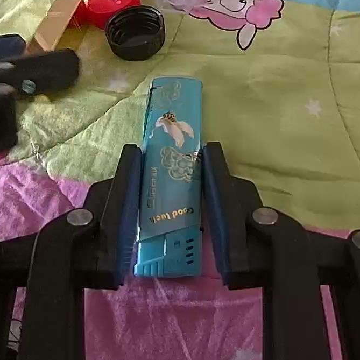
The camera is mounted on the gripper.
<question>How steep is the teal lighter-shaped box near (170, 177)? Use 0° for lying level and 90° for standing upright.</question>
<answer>2 deg</answer>
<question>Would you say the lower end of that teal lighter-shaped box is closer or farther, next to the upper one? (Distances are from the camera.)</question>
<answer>closer</answer>
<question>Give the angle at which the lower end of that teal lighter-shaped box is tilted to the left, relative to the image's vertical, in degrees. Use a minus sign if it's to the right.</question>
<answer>1</answer>
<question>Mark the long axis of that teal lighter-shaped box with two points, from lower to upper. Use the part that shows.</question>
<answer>(169, 277) and (171, 76)</answer>
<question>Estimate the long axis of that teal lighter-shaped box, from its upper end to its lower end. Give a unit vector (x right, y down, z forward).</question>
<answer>x=0.00, y=0.95, z=-0.30</answer>
